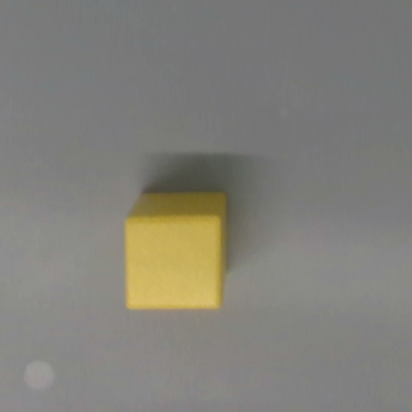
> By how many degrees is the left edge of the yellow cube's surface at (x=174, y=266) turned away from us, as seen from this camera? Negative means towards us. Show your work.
Normal (right, down, forward): [-0.06, 0.23, -0.97]
Result: 6
